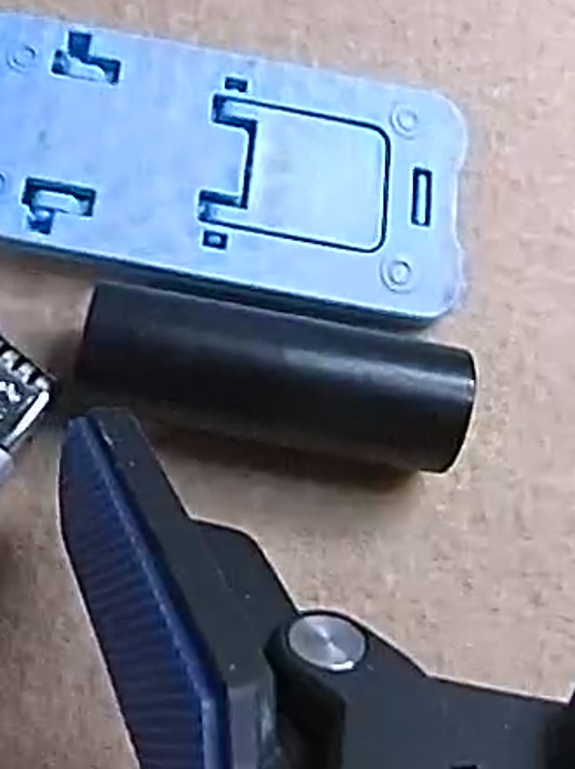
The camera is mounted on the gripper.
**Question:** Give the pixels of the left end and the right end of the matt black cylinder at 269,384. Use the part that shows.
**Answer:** 66,336 and 471,429

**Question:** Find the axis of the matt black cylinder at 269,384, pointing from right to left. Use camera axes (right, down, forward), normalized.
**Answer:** (-0.96, -0.23, -0.14)

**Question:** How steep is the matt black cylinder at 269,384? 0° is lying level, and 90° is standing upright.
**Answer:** 1 deg

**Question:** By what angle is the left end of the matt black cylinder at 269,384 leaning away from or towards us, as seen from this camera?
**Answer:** Towards us by 7 deg

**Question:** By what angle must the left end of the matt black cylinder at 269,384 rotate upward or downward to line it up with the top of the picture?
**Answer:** Turn it downward by 13 deg

